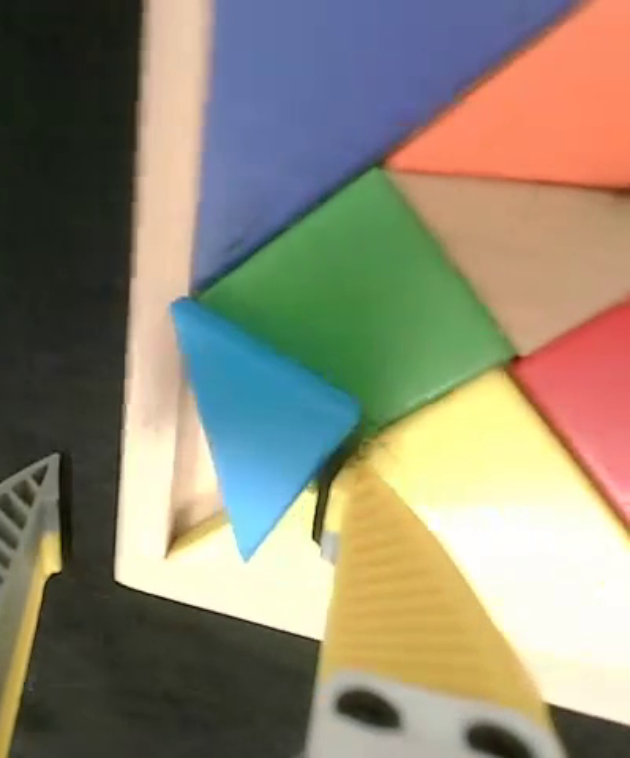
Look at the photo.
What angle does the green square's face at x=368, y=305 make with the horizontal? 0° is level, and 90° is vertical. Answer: 0°
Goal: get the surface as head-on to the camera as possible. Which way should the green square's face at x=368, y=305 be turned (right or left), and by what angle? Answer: turn it 4° right
